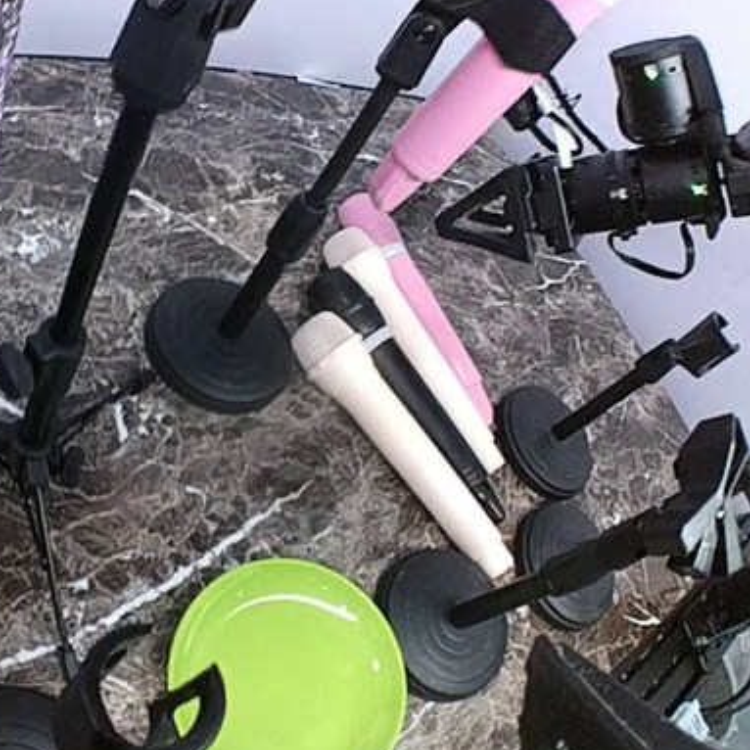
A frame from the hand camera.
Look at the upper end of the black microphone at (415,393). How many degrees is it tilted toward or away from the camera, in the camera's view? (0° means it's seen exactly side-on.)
0°.
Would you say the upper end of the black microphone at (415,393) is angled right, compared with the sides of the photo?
Nope.
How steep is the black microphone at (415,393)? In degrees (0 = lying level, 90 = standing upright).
4°.
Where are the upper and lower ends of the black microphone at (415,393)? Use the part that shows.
(326,269) and (502,520)
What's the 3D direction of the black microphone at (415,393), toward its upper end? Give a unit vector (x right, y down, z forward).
[-0.58, -0.81, 0.05]
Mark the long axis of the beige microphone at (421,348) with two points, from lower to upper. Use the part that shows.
(497,469) and (341,229)
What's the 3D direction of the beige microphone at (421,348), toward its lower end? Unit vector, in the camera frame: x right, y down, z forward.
[0.53, 0.84, -0.12]
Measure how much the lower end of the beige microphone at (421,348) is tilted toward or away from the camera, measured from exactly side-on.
Toward the camera by 7°.
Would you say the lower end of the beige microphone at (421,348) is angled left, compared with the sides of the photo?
Nope.
